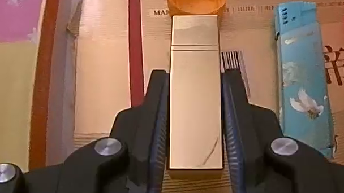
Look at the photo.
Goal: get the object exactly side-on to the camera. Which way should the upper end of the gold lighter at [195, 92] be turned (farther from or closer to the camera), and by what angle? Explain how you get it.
Ends: upper [197, 13]; lower [193, 170]
Axis, lower to upper (right, down, forward): [0.05, -0.95, 0.31]
Result: Turn it 20 degrees closer to the camera.
